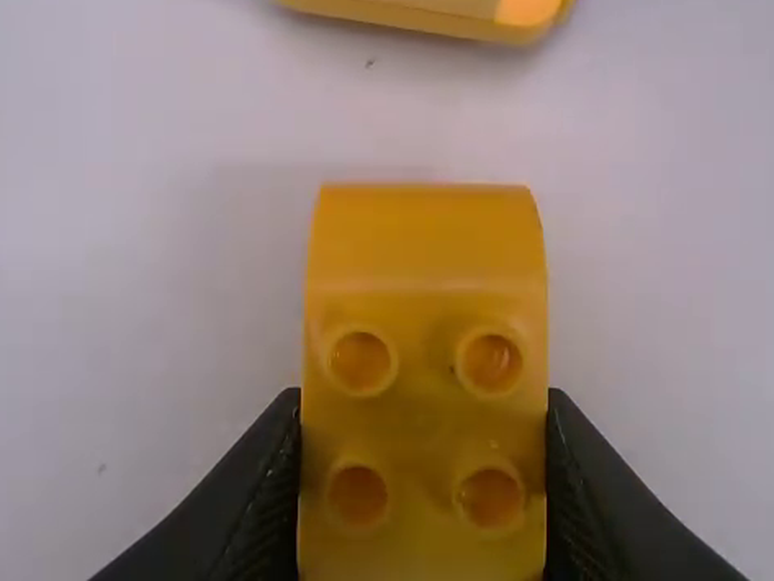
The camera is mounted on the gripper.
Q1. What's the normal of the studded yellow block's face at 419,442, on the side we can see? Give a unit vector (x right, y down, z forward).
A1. (-0.06, 0.07, -1.00)

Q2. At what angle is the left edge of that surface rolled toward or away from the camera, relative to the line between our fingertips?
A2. Away from the camera by 1°.

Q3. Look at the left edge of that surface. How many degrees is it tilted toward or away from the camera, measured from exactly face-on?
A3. Away from the camera by 1°.

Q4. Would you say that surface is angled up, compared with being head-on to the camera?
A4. Nope.

